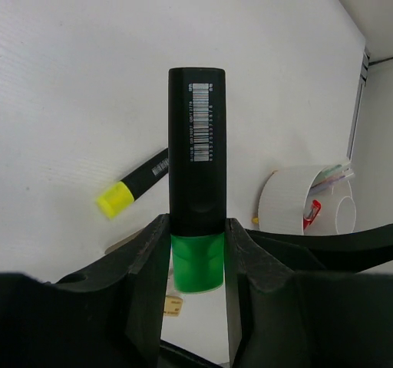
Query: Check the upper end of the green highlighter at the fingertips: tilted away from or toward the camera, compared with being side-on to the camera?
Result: Toward.
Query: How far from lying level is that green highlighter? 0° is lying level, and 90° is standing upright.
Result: 7°.
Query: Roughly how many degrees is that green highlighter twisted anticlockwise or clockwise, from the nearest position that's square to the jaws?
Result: 1° anticlockwise.
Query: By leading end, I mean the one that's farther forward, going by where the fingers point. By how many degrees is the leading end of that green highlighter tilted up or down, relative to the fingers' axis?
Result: 54° up.
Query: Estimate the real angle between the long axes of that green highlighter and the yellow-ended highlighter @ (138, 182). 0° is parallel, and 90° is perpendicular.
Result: 64°.
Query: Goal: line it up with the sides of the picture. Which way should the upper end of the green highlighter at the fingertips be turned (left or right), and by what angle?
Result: Turn it 1° right.
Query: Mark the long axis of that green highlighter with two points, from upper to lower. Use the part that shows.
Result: (196, 67) and (199, 292)
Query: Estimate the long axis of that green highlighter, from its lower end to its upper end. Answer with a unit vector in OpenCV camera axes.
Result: x=-0.01, y=-0.97, z=-0.23
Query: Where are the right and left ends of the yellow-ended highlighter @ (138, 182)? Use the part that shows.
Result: (172, 155) and (102, 211)
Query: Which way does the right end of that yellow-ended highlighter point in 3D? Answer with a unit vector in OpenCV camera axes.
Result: x=0.63, y=-0.58, z=0.52
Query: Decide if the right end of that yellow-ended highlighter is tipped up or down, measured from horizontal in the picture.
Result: Up.
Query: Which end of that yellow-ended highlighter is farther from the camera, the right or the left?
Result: Right.
